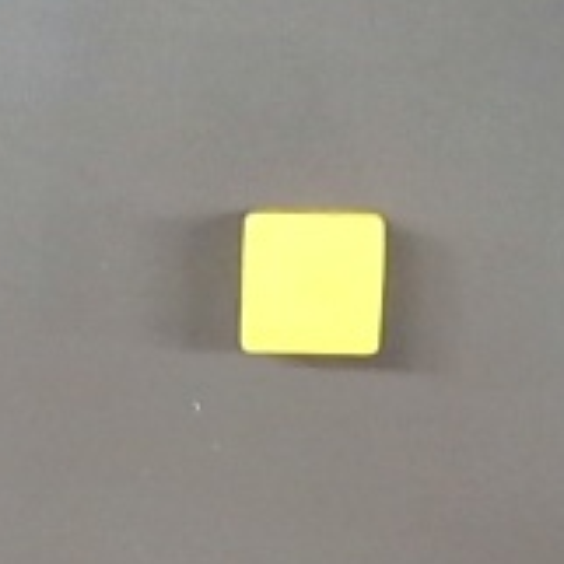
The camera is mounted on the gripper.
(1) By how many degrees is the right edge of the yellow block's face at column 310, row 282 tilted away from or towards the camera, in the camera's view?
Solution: Away by 2 degrees.
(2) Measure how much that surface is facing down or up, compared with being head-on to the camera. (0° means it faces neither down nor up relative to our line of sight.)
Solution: Down by 3 degrees.
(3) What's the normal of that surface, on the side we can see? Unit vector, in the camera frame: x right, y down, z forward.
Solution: (0.02, 0.05, -1.00)
